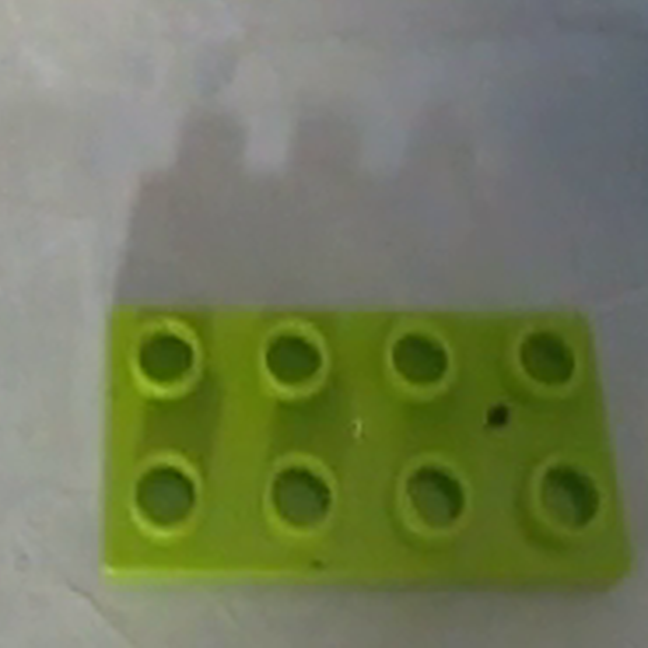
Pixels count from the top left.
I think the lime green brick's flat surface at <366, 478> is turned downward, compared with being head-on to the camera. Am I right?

No

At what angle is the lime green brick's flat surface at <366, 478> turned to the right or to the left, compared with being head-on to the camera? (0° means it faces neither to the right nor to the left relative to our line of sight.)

Right by 10°

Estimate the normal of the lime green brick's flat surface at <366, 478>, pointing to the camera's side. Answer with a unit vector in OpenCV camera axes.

x=0.14, y=-0.31, z=-0.94

